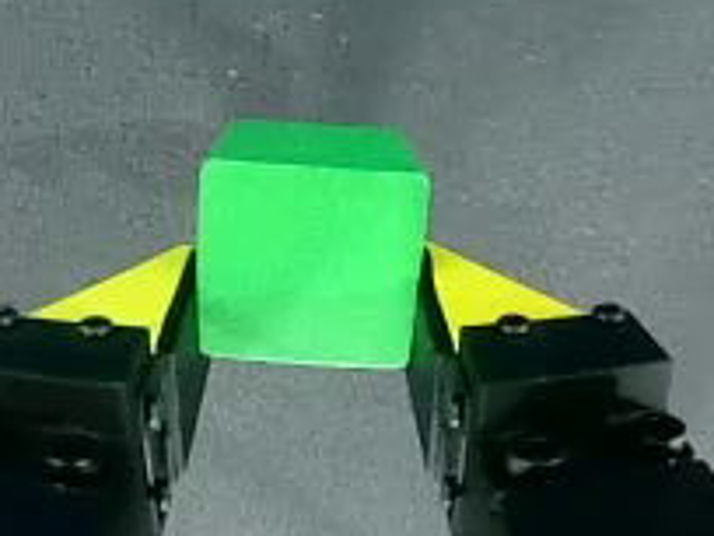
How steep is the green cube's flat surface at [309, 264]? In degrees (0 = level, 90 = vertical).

2°

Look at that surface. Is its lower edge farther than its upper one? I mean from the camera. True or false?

True

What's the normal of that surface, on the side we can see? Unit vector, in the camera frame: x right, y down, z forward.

(0.01, 0.36, -0.93)

